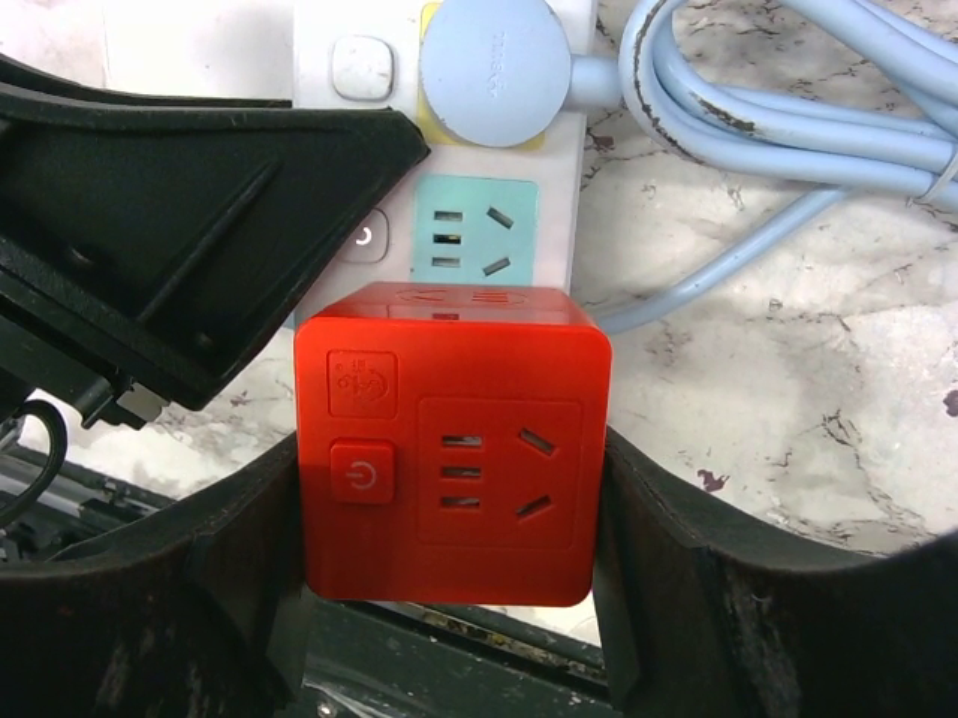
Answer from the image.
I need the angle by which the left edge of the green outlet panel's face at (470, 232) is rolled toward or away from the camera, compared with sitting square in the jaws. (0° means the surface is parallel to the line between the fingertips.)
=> 2 degrees away.
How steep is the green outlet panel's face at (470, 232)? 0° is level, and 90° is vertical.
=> 20 degrees.
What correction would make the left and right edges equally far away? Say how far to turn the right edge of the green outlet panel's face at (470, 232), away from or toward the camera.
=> Turn it 4 degrees away from the camera.
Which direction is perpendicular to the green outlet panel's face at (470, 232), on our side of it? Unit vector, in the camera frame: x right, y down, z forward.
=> x=-0.05, y=0.26, z=-0.96
